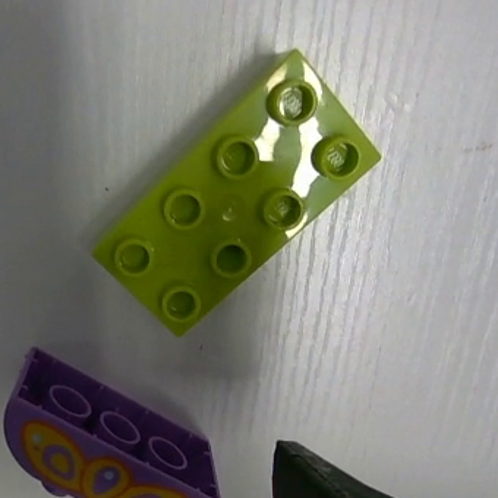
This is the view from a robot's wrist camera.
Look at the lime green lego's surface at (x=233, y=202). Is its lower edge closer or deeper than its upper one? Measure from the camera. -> deeper
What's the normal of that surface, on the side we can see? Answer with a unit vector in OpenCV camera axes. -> (0.07, 0.26, -0.96)
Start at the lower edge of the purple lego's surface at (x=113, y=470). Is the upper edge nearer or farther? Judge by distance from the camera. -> nearer
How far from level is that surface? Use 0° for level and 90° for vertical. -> 6°
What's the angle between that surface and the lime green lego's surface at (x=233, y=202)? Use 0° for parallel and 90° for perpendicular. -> 8°
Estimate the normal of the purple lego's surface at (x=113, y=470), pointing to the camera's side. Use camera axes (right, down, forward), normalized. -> (0.19, 0.20, -0.96)
